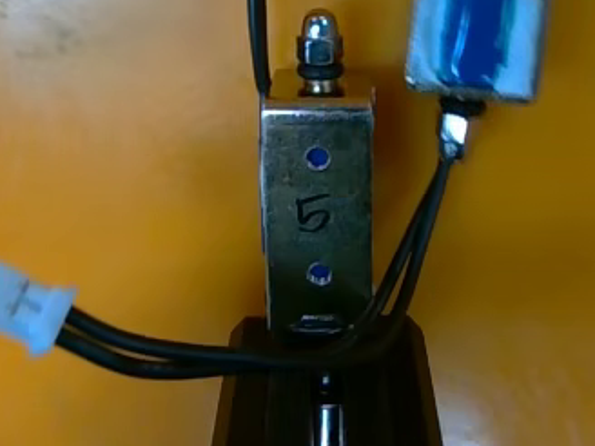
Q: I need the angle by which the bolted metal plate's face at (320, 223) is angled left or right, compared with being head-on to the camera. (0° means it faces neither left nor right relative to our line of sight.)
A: 0 degrees
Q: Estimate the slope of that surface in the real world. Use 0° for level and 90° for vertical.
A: 6 degrees
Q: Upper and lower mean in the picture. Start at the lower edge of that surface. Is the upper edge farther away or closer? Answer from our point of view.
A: closer
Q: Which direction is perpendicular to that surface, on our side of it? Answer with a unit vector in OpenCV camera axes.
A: (-0.03, 0.49, -0.87)
